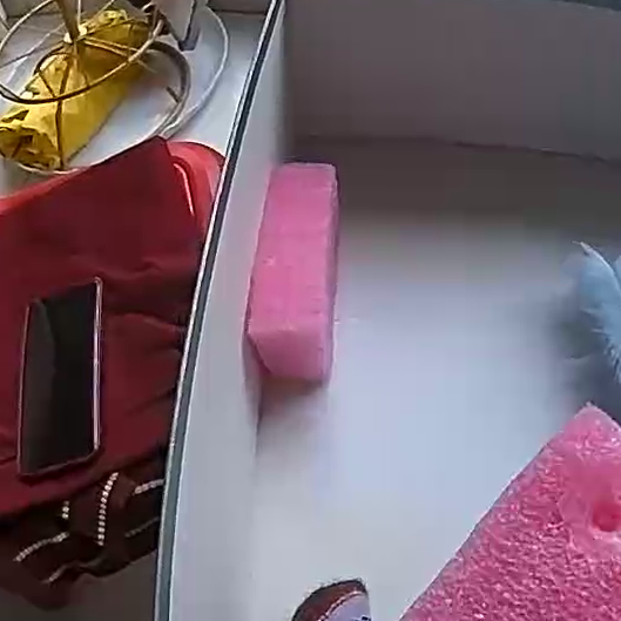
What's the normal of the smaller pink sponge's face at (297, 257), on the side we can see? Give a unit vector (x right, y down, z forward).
x=-0.07, y=-0.46, z=-0.89
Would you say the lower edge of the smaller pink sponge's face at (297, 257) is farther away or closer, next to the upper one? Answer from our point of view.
closer
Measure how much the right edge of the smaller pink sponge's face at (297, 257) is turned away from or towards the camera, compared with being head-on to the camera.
towards by 5°
